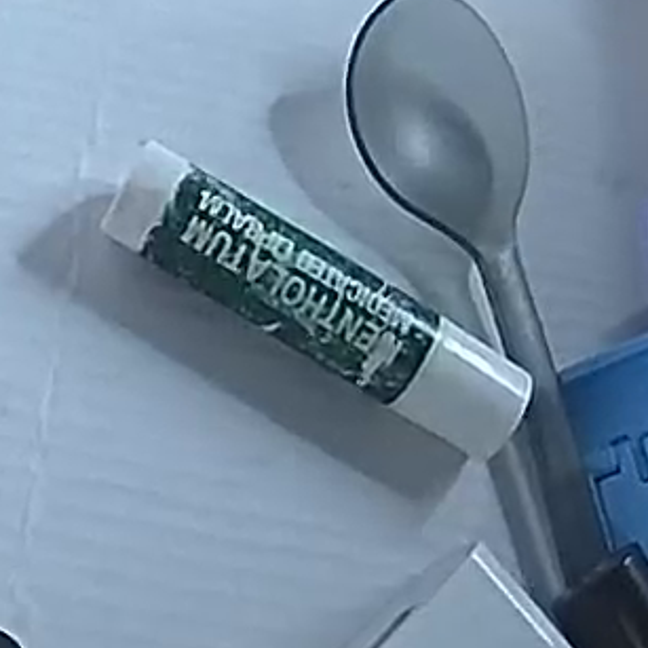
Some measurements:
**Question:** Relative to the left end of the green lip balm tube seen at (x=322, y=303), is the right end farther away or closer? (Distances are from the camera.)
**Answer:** farther away

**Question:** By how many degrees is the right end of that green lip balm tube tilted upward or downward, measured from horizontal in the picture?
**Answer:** down by 32 degrees

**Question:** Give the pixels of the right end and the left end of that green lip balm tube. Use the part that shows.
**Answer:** (x=519, y=429) and (x=122, y=180)

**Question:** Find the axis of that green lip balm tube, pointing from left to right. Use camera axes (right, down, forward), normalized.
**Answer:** (0.84, 0.51, 0.18)

